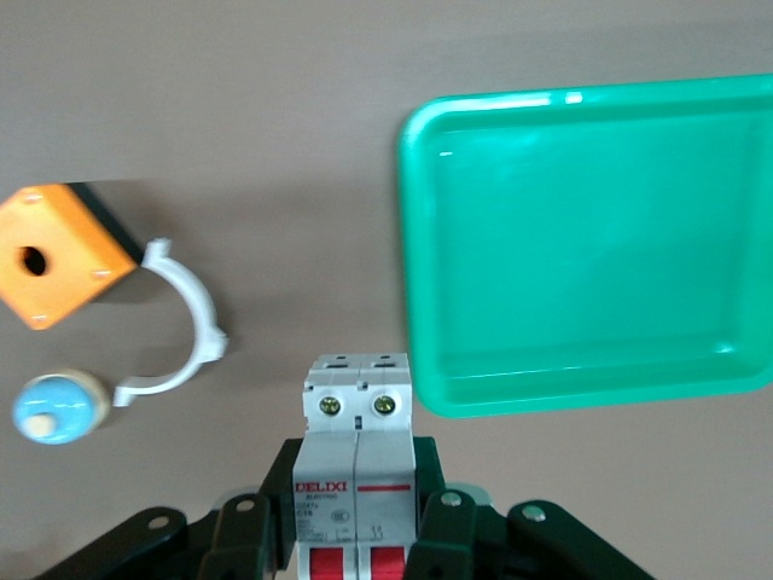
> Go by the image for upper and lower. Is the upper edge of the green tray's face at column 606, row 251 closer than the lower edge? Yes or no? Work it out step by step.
Normal (right, down, forward): [0.04, 0.28, -0.96]
Result: Yes.
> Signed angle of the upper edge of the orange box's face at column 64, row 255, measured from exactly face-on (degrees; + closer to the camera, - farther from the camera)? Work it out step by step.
Normal (right, down, forward): [0.05, 0.29, -0.96]
Result: 15
